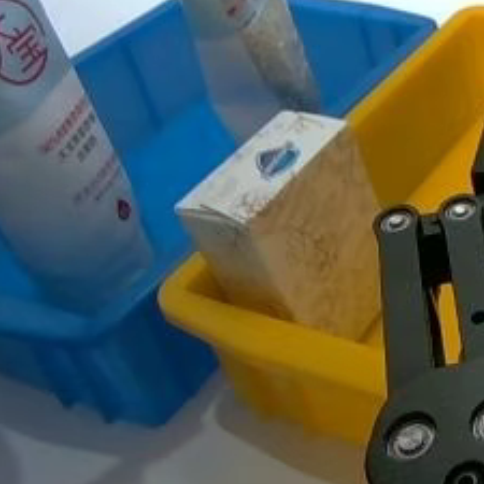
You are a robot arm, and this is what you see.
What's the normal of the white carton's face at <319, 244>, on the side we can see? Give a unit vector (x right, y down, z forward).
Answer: x=0.74, y=0.29, z=-0.61
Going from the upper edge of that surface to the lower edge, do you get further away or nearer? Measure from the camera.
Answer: Further away.
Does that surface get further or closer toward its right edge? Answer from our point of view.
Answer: Further.
